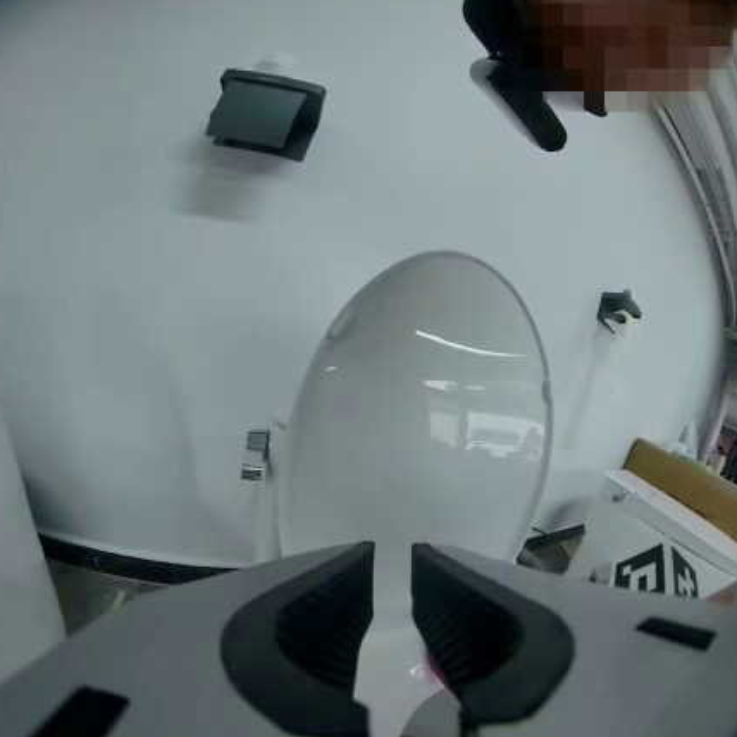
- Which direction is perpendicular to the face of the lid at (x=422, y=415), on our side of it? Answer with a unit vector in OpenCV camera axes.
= (0.31, -0.05, -0.95)
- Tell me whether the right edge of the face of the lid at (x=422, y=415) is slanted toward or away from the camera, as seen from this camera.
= away from the camera
